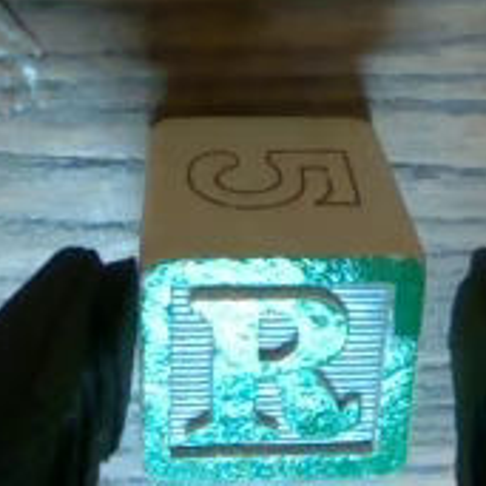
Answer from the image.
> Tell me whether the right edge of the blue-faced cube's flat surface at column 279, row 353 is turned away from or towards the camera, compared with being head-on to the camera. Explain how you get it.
Normal (right, down, forward): [0.08, 0.47, -0.88]
Result: away
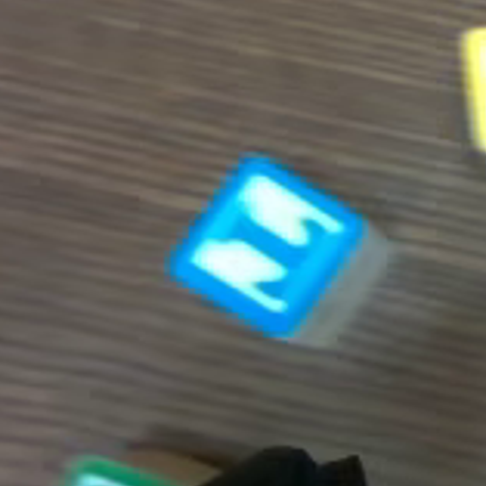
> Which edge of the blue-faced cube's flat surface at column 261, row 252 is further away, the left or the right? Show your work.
Normal (right, down, forward): [-0.33, -0.16, -0.93]
Result: left
